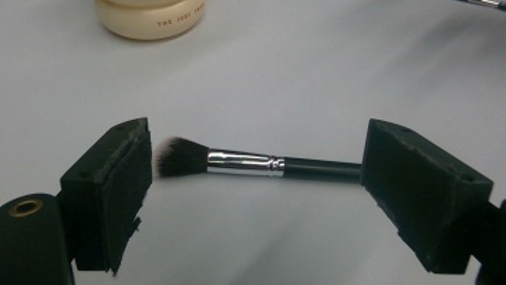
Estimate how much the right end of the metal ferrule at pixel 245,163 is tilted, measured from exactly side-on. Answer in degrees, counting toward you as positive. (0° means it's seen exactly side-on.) -6
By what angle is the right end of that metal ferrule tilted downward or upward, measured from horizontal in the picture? downward by 5 degrees
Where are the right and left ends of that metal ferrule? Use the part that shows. 283,167 and 207,160
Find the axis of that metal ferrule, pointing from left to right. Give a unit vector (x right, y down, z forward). (0.99, 0.09, 0.13)
